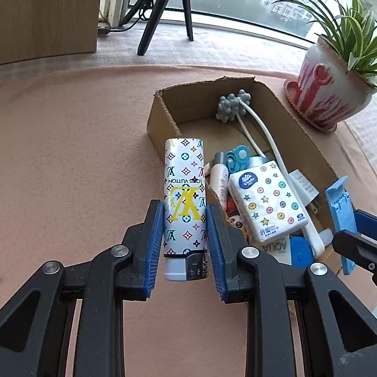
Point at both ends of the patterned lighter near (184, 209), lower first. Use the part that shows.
(188, 280) and (181, 138)
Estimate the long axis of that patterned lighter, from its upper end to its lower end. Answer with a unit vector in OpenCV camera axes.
x=0.05, y=0.98, z=-0.20
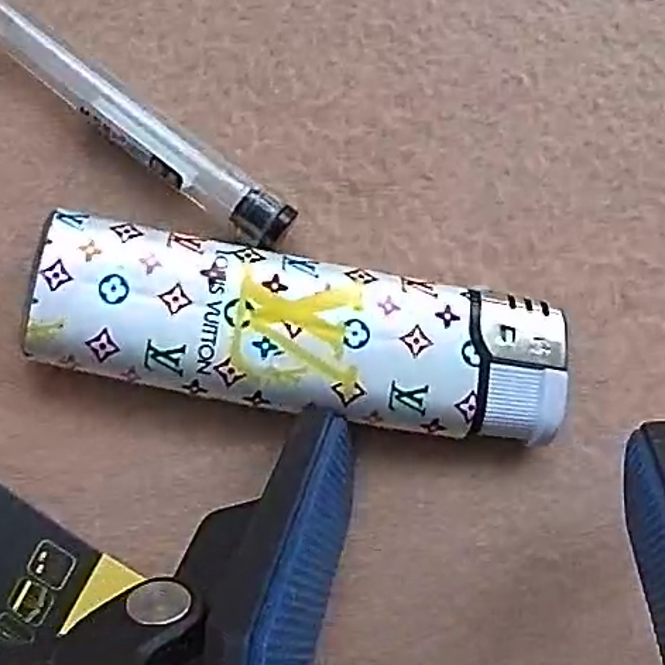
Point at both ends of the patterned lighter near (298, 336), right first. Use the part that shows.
(569, 383) and (31, 278)
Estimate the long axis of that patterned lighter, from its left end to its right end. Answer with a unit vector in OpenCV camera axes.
x=0.98, y=0.18, z=0.09
